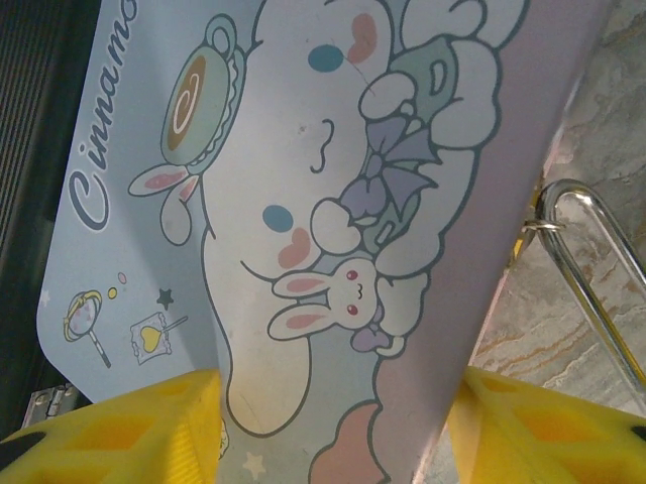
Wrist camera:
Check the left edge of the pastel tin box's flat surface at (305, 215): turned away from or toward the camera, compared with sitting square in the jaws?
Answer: away
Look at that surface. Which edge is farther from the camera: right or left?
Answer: left
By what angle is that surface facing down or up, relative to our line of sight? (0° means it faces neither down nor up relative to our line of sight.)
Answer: up by 3 deg
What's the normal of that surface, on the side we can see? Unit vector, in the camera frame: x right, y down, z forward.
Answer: x=-0.49, y=0.01, z=-0.87
